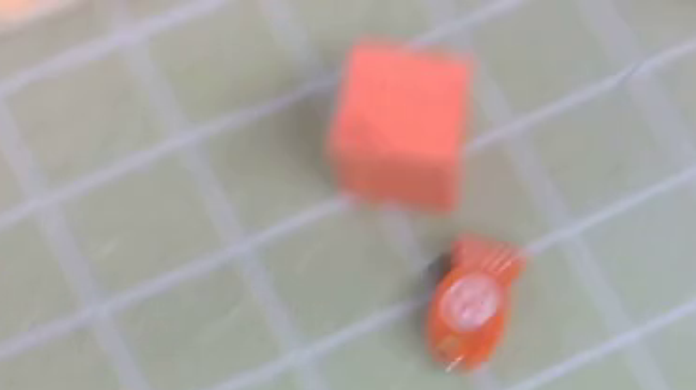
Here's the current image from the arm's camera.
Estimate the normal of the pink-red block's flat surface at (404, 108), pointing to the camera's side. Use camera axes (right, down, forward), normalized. x=-0.07, y=-0.40, z=-0.91
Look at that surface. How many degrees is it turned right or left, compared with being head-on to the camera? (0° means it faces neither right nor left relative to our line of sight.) 2 degrees left.
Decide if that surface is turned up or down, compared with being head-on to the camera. Up.
